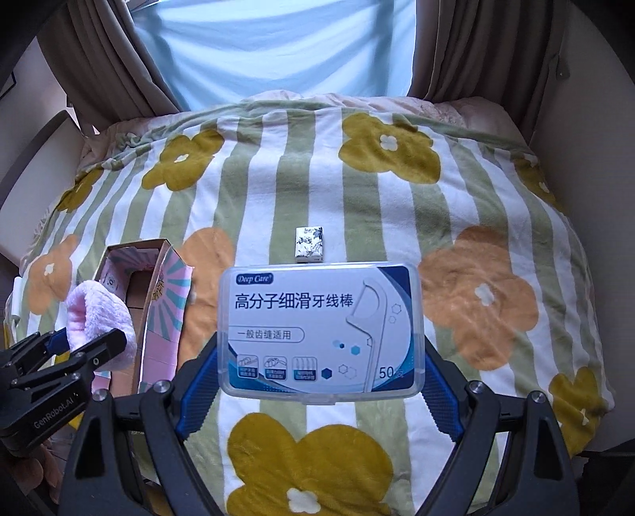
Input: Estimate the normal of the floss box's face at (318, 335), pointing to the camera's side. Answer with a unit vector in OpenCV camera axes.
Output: (-0.08, -0.31, -0.95)
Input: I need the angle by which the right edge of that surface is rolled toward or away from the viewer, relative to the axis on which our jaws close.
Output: toward by 5°
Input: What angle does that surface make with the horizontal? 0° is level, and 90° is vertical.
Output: 8°
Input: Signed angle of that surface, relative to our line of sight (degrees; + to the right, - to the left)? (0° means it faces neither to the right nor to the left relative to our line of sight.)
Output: -4
